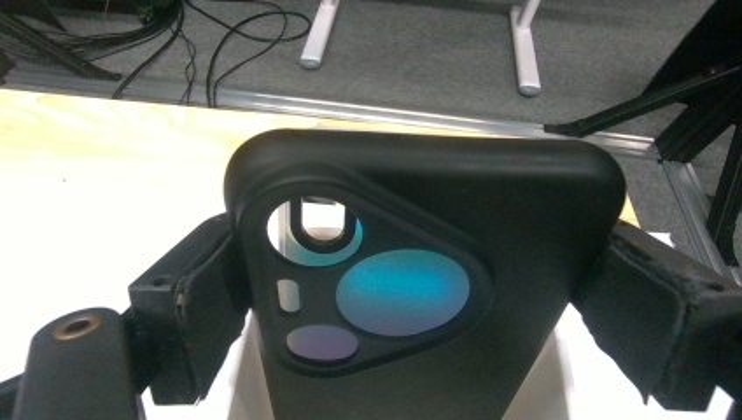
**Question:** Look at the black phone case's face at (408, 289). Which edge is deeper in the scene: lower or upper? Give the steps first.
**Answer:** Normal (right, down, forward): x=0.02, y=0.48, z=-0.88
Result: The lower edge

